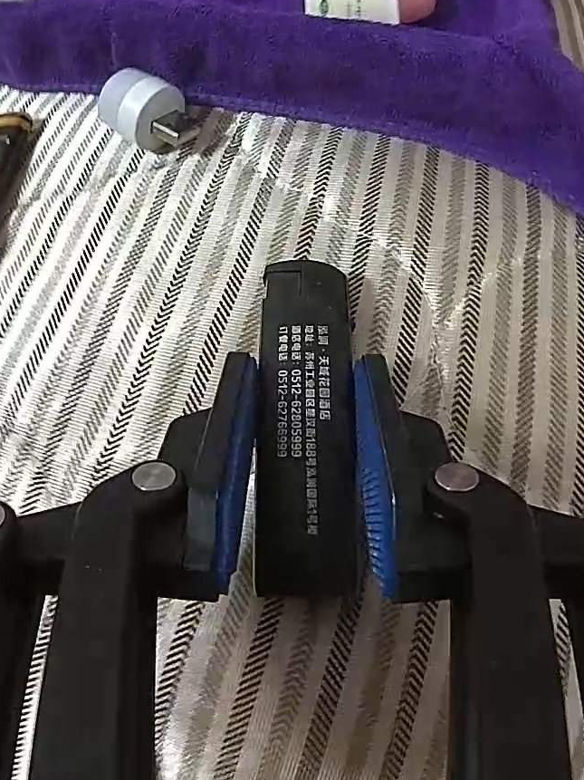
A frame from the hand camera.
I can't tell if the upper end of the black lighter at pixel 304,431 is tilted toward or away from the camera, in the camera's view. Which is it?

Away from the camera.

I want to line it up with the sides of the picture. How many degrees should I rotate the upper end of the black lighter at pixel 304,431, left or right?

Turn it 1° right.

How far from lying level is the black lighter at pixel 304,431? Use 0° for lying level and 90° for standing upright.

1°.

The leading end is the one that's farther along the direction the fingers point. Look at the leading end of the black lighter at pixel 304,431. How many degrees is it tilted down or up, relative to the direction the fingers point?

37° up.

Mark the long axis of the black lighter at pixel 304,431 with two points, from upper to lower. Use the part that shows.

301,259 and 307,600

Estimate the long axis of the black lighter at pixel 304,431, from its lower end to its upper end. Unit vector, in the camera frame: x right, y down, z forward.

[0.00, -0.93, 0.37]

